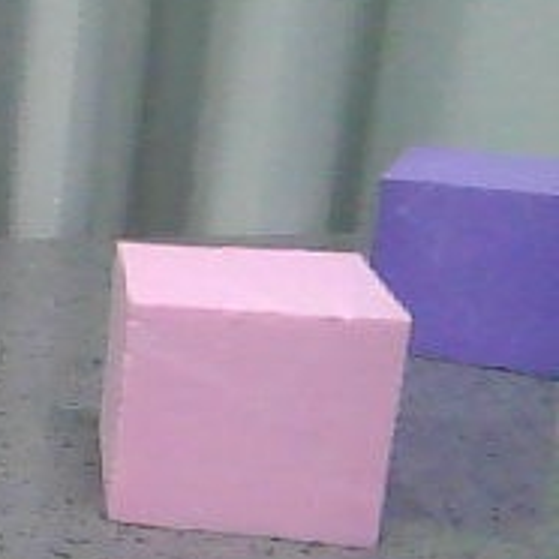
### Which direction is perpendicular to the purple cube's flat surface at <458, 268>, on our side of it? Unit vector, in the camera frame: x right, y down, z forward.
[-0.21, 0.23, -0.95]

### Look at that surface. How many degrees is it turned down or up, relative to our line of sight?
down by 13°

